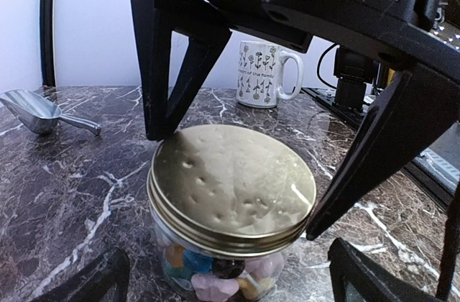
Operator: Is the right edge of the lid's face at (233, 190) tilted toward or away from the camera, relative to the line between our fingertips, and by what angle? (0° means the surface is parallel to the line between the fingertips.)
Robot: 10 deg away.
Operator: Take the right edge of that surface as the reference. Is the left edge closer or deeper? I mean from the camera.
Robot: Closer.
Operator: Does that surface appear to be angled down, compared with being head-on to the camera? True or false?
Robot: False.
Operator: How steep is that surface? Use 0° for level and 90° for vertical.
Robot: 11 deg.
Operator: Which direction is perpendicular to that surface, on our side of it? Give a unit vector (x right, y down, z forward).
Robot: (0.16, -0.78, -0.60)
